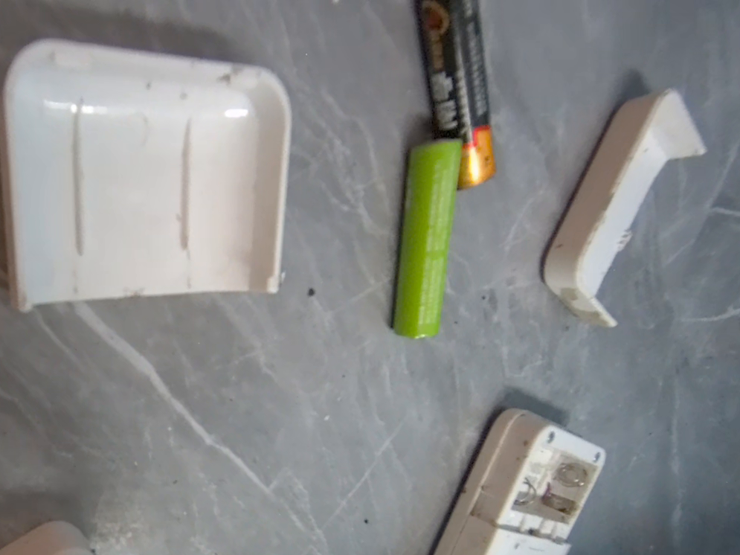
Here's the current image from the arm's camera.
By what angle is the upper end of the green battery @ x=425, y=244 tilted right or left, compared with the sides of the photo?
right by 6°
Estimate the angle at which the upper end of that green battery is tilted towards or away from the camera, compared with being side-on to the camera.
towards by 6°
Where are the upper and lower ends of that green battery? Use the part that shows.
x=436, y=140 and x=415, y=338
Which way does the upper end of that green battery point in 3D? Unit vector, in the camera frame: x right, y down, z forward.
[0.00, -0.99, -0.15]
